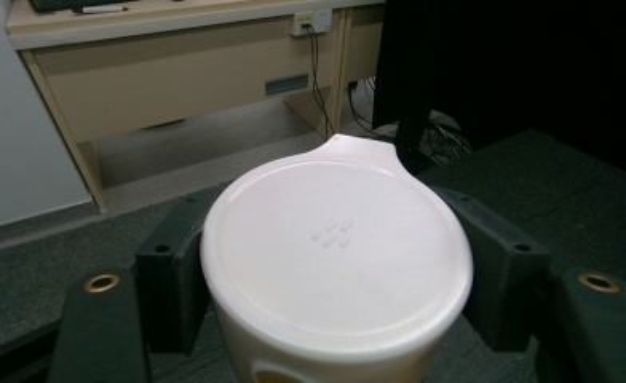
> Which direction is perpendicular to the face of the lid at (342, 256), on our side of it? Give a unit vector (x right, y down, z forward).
(0.08, -0.71, -0.70)
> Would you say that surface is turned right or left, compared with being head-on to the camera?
Right
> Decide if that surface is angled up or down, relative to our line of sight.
Up
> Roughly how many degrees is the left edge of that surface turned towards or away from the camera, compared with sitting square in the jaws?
Towards by 1°
